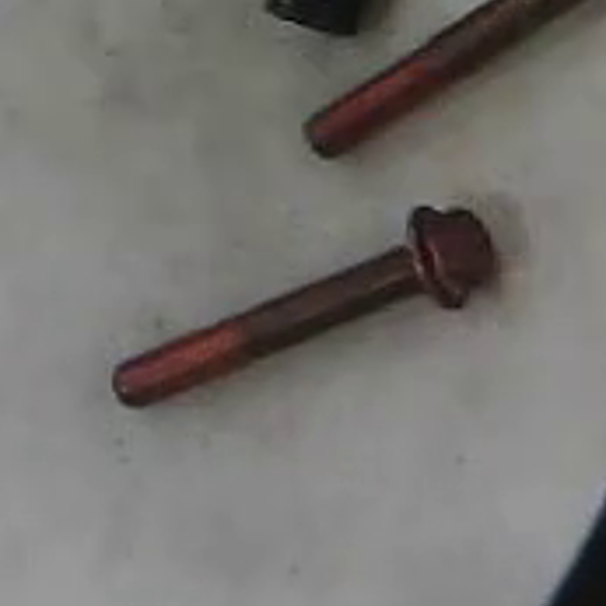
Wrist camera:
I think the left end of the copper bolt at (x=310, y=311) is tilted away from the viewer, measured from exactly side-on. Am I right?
yes
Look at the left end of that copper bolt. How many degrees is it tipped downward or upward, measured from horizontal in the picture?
down by 23 deg
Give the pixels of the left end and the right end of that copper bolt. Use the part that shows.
(x=116, y=394) and (x=489, y=234)
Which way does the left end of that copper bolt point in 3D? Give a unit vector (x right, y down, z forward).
[-0.84, 0.35, 0.42]
